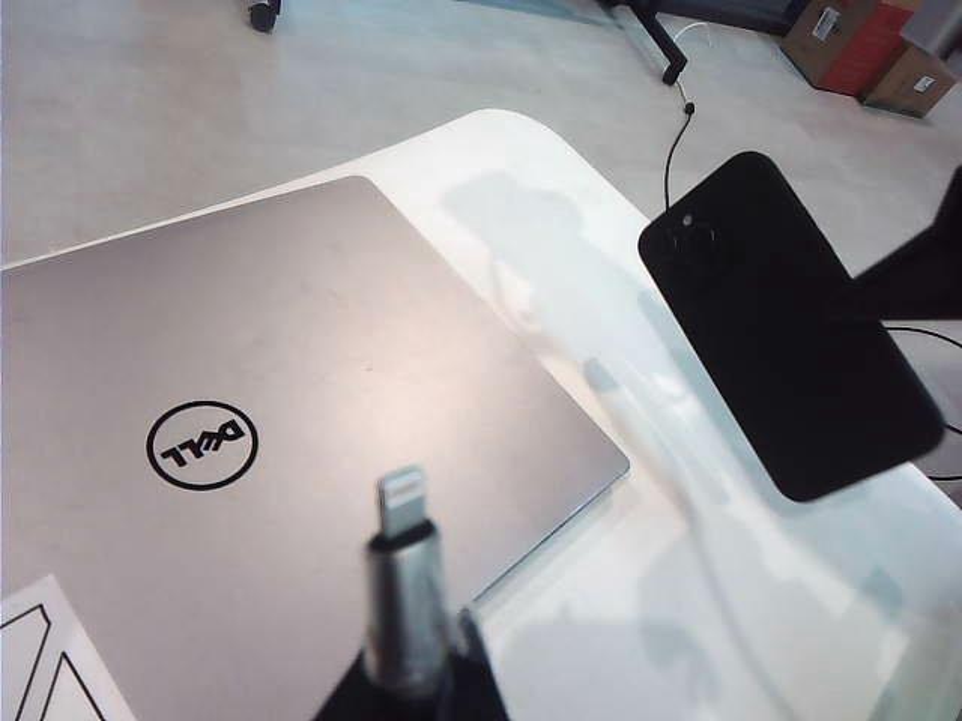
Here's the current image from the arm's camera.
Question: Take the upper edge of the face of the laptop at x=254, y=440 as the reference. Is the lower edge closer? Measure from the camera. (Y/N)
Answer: Y

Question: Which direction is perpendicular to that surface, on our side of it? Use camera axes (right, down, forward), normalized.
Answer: x=0.32, y=-0.58, z=-0.75

